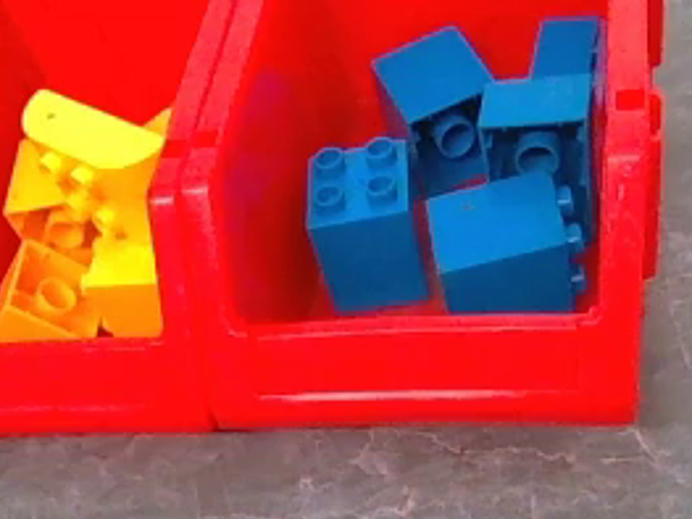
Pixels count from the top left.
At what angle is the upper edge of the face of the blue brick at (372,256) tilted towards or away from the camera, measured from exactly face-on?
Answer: Towards by 37 deg.
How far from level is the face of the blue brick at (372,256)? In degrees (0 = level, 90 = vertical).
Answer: 82 deg.
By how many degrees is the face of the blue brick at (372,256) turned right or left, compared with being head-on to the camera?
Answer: Left by 5 deg.
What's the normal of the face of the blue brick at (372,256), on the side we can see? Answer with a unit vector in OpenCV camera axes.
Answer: [-0.09, 0.60, -0.79]
